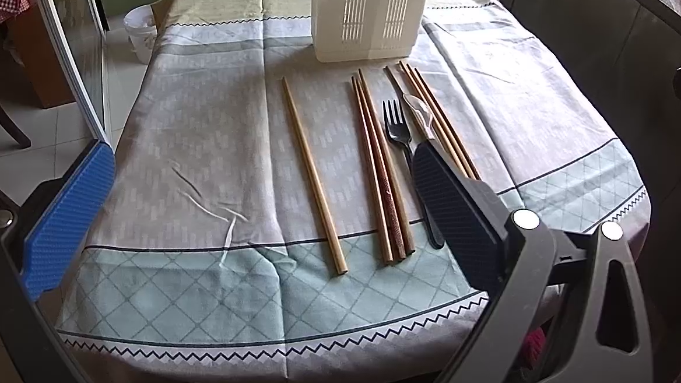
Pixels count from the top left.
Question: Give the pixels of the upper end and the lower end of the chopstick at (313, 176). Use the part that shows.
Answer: (282, 77) and (343, 273)

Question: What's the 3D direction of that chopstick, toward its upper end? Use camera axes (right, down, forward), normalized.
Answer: (-0.30, -0.82, 0.48)

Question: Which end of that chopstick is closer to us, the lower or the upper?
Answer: lower

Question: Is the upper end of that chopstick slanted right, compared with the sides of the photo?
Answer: no

